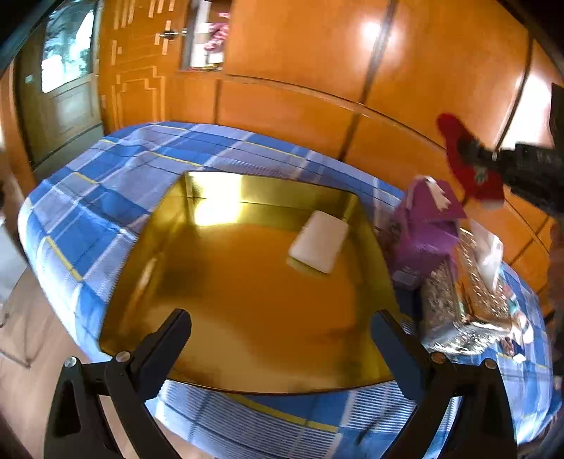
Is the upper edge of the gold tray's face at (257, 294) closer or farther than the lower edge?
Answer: farther
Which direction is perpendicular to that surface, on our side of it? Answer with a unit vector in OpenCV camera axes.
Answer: (0.16, -0.70, -0.70)
